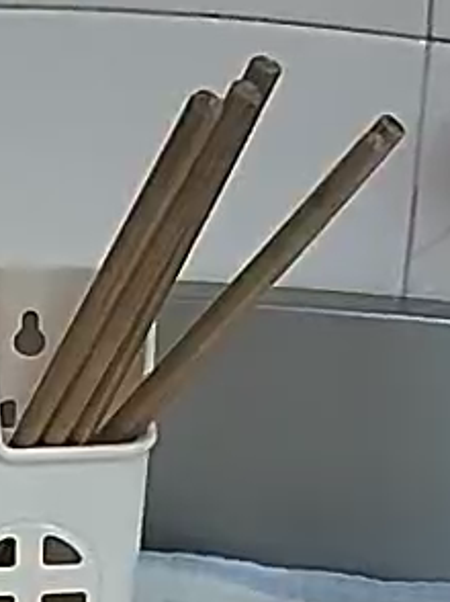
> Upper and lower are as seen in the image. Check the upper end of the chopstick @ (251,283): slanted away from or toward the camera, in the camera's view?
Toward
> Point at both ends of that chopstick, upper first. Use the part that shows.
(397,119) and (105,448)
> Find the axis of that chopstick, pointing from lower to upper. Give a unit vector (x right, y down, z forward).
x=0.57, y=-0.65, z=-0.51
